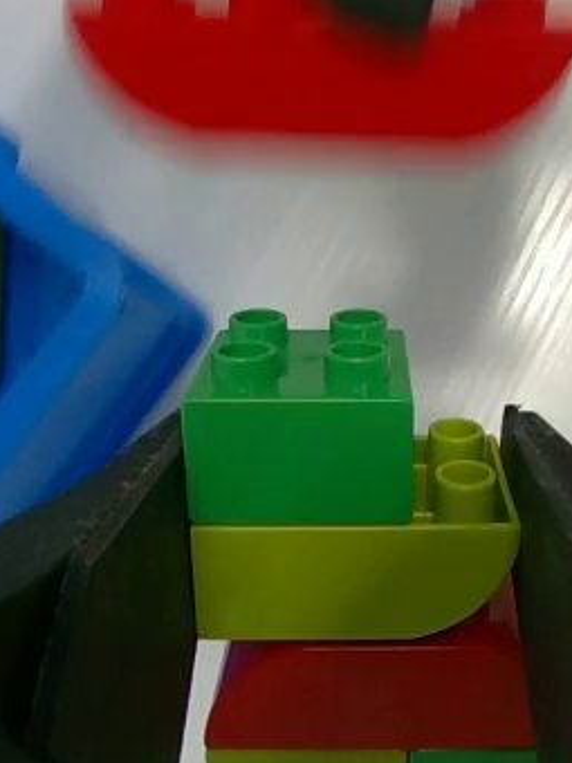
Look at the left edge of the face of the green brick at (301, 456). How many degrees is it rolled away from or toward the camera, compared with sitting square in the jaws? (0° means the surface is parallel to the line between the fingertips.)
0 degrees
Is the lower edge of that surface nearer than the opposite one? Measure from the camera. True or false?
false
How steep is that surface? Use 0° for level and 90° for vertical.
25 degrees
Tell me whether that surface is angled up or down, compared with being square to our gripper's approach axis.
up
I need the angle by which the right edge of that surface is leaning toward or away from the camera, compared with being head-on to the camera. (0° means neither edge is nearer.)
6 degrees toward the camera
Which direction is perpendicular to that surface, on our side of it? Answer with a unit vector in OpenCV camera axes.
(-0.12, 0.34, -0.93)
